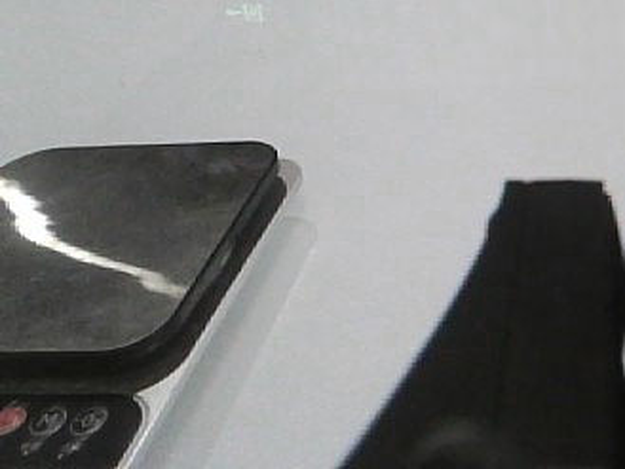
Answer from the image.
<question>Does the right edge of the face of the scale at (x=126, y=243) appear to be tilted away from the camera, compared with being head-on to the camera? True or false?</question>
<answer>False.</answer>
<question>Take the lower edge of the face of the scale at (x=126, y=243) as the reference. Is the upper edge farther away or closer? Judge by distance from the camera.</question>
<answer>Farther away.</answer>
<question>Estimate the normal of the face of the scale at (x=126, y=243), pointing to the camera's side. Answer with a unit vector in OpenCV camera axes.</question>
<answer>[-0.20, -0.80, -0.56]</answer>
